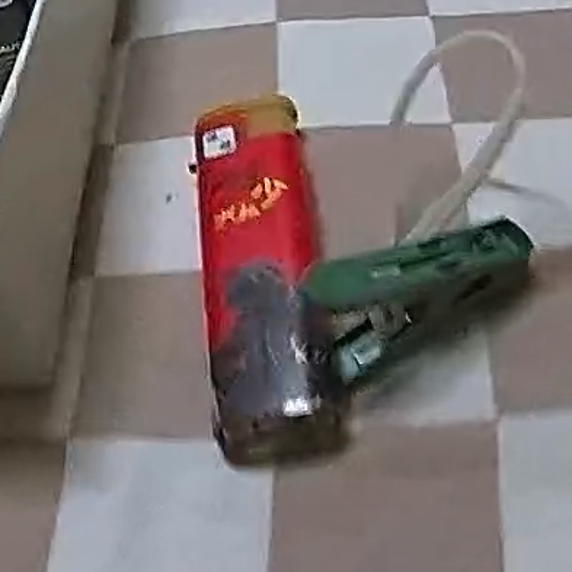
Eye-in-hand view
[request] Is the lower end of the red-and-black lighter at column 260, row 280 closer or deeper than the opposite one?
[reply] closer
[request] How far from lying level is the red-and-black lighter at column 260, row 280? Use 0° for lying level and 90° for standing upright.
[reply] 0 deg
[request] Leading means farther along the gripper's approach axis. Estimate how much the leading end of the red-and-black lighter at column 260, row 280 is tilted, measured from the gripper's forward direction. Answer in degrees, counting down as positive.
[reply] -34
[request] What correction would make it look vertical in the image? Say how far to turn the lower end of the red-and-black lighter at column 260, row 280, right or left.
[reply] turn it left by 5 deg
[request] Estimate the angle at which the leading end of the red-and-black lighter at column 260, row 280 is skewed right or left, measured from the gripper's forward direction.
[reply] left by 6 deg
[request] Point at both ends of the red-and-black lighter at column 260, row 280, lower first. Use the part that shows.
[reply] column 276, row 462 and column 244, row 98
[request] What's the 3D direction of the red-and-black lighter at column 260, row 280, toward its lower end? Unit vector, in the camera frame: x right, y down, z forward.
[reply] [0.09, 0.83, -0.55]
